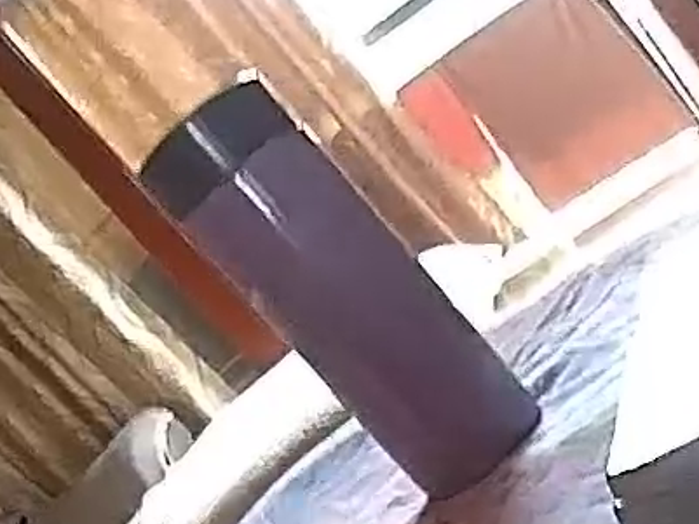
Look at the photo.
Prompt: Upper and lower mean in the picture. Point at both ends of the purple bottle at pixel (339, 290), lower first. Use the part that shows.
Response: (489, 471) and (191, 113)

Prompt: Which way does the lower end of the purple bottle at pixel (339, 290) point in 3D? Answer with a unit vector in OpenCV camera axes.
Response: x=0.63, y=0.78, z=-0.02

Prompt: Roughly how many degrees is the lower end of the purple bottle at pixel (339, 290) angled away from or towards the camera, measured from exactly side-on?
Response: 0°

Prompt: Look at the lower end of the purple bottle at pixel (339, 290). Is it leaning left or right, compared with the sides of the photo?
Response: Right

